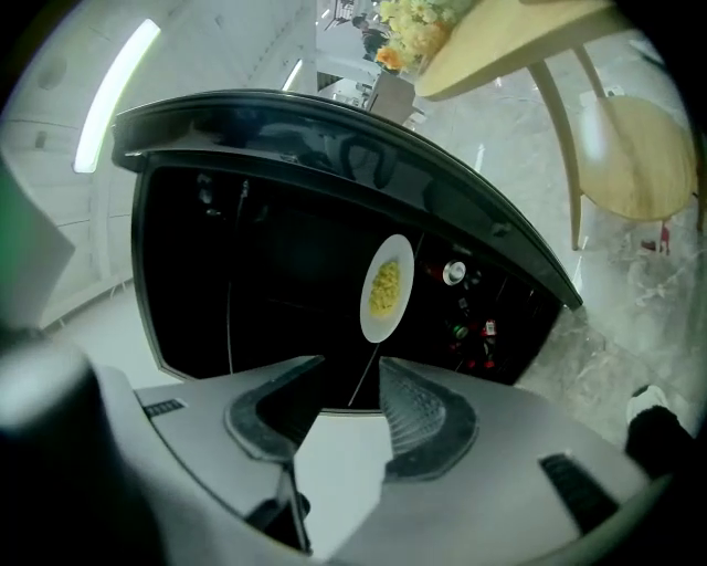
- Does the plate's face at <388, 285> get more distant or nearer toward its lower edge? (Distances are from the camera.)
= Nearer
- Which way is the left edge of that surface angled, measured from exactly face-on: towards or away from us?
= Away from us
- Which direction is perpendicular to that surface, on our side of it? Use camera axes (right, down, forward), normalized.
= x=-0.94, y=-0.20, z=-0.28
